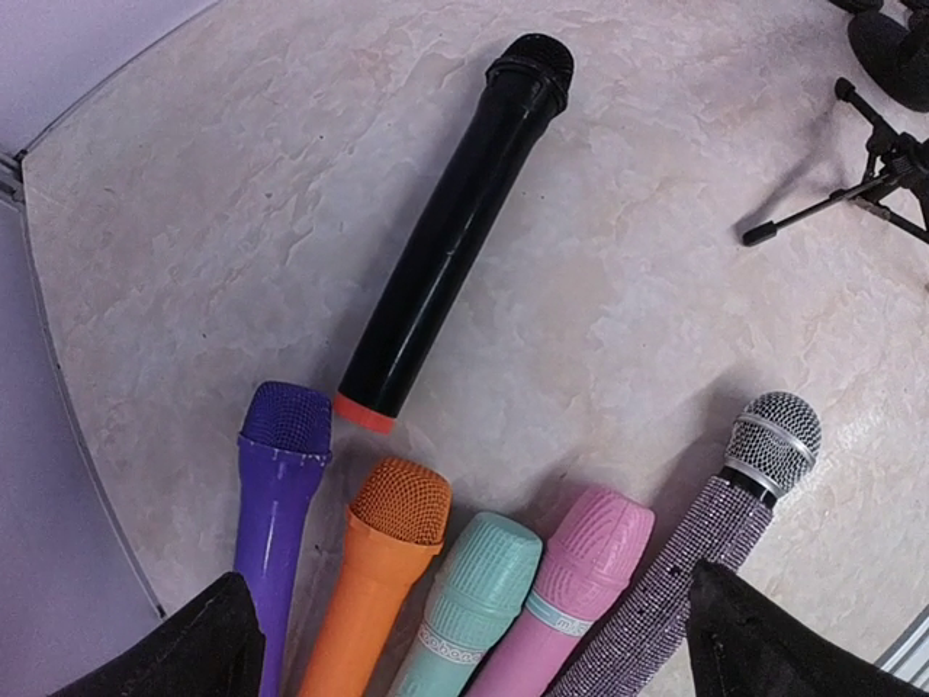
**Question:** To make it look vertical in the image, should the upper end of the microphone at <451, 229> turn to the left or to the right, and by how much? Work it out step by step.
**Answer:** Ends: upper <552, 38>; lower <358, 424>
Result: Turn it 27° to the left

